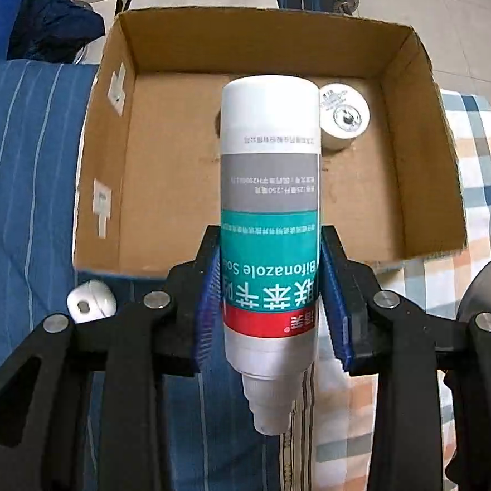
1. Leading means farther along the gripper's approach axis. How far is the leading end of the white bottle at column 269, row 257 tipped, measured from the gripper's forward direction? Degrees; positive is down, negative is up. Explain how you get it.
Ends: upper column 266, row 75; lower column 272, row 435
Axis, lower to upper (right, down, forward): [-0.02, -0.96, -0.27]
Fingers: [0.05, -0.53, 0.84]
Result: -73
